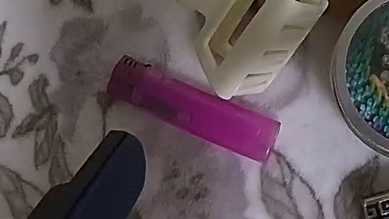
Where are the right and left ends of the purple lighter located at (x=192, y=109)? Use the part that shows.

(x=273, y=144) and (x=112, y=71)

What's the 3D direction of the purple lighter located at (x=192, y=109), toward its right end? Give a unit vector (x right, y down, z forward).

[0.88, 0.39, -0.27]

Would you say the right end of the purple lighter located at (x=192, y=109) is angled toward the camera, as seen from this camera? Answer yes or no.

Yes

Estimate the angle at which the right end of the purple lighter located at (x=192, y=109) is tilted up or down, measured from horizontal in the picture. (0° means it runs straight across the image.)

Down by 24 degrees

